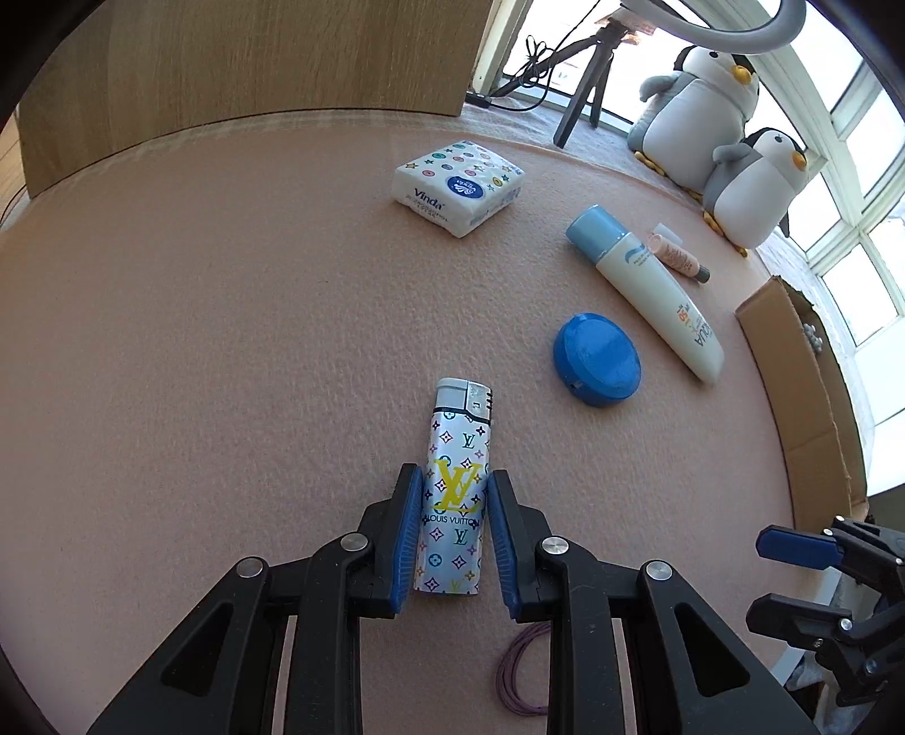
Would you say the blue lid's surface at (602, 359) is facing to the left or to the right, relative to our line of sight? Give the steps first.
Normal (right, down, forward): [0.23, -0.44, -0.87]
Result: Right.
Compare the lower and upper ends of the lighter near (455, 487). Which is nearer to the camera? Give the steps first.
Ends: lower (445, 594); upper (465, 379)
Axis, upper to lower (right, down, forward): [-0.09, 0.87, -0.49]
Result: Lower.
